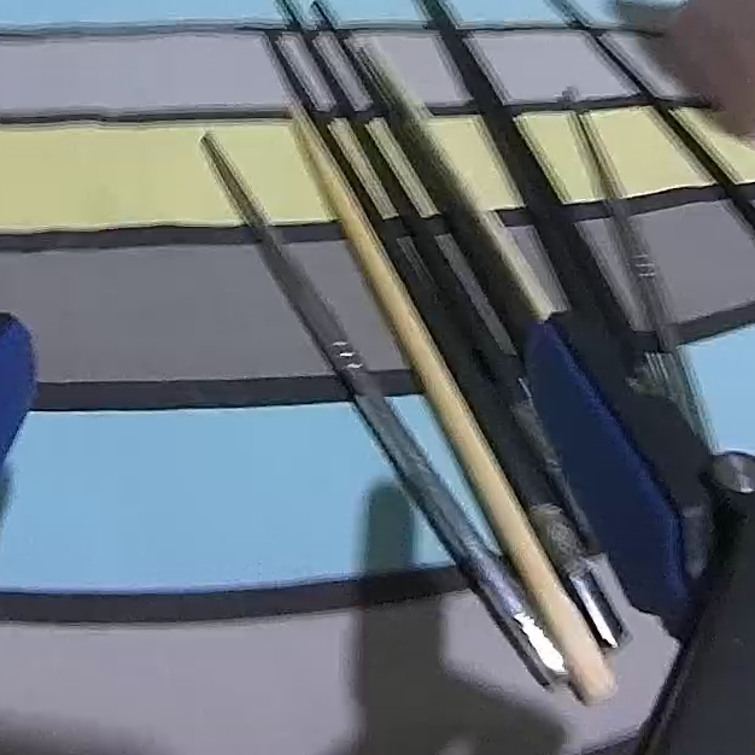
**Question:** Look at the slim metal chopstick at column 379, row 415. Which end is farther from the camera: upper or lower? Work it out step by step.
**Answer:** Ends: lower column 560, row 680; upper column 204, row 136
Axis, upper to lower (right, down, forward): (0.51, 0.78, -0.36)
Result: the upper end

